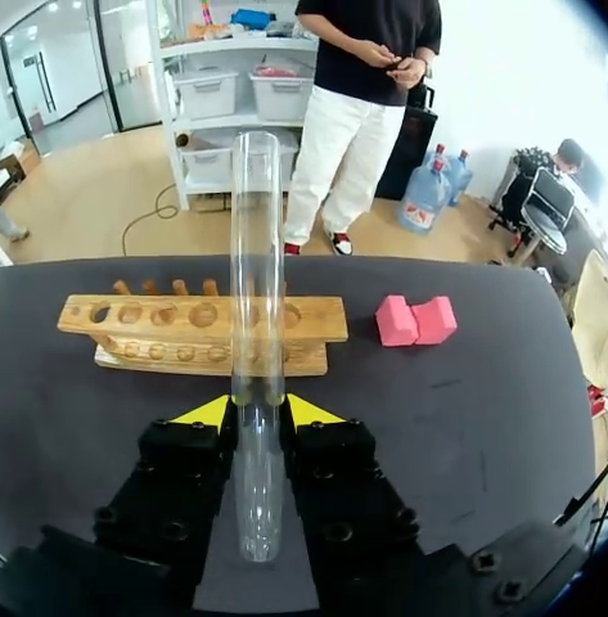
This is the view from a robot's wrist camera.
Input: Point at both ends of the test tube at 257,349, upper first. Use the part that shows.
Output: 255,131 and 264,562
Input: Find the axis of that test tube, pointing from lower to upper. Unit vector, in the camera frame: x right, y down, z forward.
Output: x=-0.05, y=-0.98, z=0.18
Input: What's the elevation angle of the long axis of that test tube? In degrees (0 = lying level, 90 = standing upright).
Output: 20 deg
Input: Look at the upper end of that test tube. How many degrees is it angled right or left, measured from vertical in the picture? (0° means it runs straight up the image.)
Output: 1 deg left
